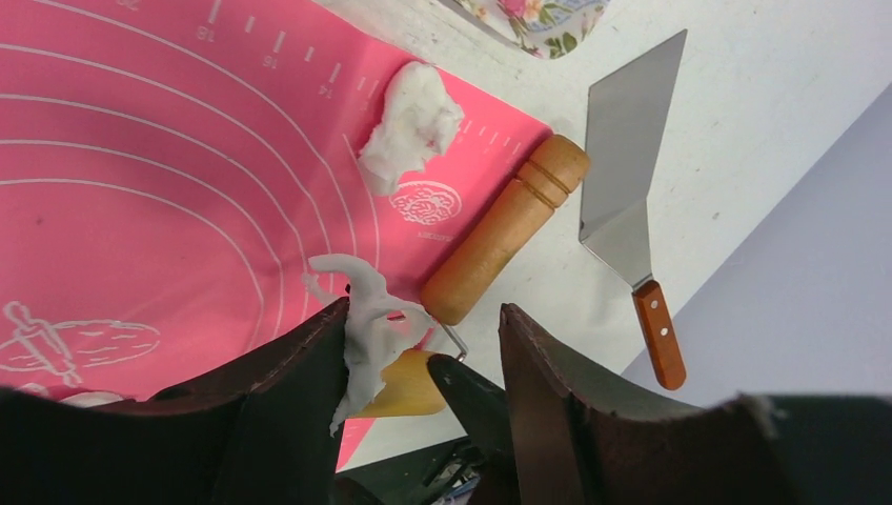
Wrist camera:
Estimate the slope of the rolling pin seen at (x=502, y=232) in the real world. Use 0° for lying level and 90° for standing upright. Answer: 0°
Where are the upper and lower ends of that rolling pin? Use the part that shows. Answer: (x=575, y=145) and (x=432, y=316)
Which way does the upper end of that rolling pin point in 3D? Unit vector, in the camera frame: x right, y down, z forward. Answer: x=0.62, y=-0.76, z=-0.22
